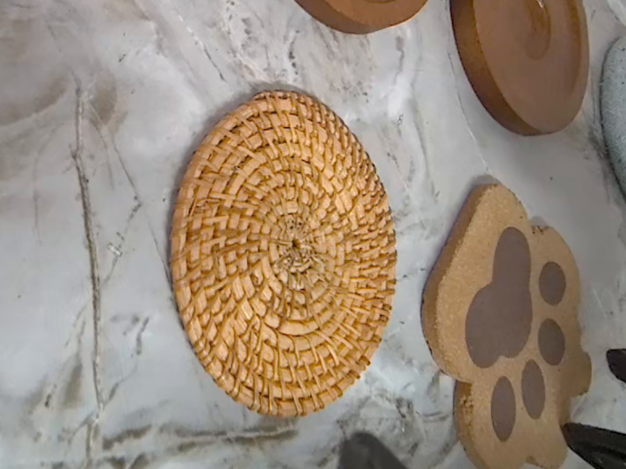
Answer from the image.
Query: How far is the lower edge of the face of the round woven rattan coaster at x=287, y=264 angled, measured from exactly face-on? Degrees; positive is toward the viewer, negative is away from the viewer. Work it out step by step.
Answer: Normal (right, down, forward): (0.73, 0.00, -0.68)
Result: -4
